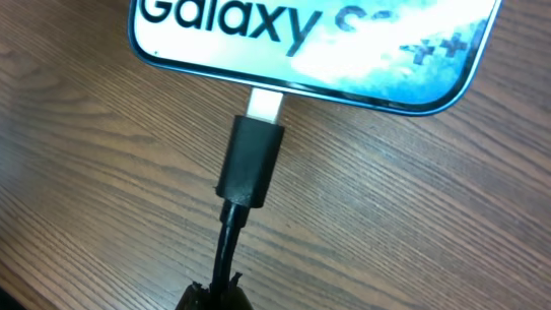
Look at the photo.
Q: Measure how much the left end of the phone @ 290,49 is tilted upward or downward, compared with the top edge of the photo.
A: upward by 5°
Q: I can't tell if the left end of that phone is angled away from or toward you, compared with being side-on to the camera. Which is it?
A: away from me
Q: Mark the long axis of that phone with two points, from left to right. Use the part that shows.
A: 128,36 and 478,65
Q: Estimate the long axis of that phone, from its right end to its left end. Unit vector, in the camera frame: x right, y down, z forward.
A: x=-0.98, y=-0.17, z=0.11
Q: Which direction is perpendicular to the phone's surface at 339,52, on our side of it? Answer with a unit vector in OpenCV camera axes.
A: x=-0.13, y=0.10, z=-0.99
